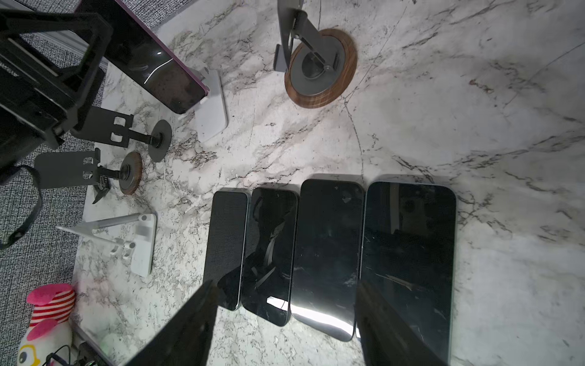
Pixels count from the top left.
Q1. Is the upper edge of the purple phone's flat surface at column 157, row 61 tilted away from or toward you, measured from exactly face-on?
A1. toward me

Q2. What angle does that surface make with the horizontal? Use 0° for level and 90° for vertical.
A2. 75°

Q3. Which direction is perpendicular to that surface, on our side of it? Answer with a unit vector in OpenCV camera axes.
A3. (0.20, 0.83, -0.51)

